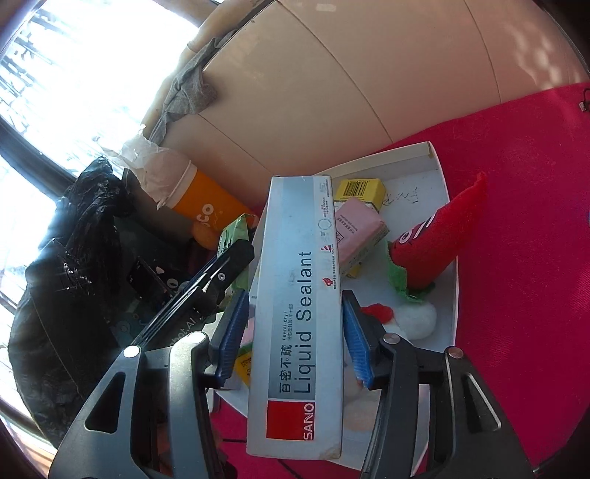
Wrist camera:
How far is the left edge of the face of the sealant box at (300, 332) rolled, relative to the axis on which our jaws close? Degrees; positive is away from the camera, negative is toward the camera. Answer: 4
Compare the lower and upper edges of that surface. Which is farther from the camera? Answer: upper
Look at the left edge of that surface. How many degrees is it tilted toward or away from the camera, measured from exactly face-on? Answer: away by 2 deg
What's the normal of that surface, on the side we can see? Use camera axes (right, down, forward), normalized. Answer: x=-0.05, y=-0.55, z=-0.83
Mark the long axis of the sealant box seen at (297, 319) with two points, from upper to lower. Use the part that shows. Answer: (299, 175) and (293, 459)
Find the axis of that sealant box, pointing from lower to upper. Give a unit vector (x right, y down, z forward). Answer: x=0.02, y=-0.84, z=0.55
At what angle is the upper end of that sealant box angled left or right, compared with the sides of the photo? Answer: right by 1 deg
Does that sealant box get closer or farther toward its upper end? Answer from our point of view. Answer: farther
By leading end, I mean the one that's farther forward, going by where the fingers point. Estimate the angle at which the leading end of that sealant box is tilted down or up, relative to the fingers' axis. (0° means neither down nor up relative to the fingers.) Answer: up by 42 deg
